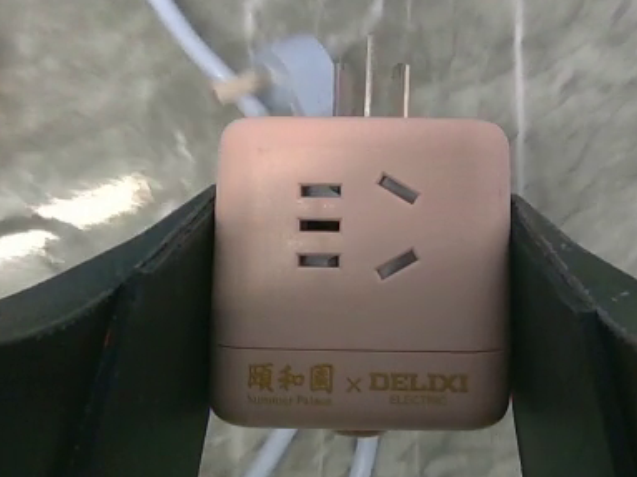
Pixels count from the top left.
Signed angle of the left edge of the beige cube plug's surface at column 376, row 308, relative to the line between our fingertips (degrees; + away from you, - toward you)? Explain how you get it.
Normal (right, down, forward): [-0.08, 0.00, -1.00]
Line between the fingertips: [0.99, 0.02, -0.12]
Result: -2
